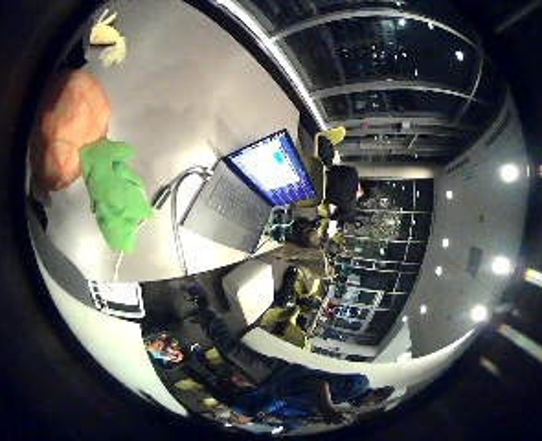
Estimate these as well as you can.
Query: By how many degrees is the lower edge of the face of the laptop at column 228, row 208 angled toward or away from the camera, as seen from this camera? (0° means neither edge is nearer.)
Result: Away by 11 deg
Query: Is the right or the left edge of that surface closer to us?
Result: Left
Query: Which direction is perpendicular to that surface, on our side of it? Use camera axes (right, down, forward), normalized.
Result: [0.81, 0.19, -0.56]
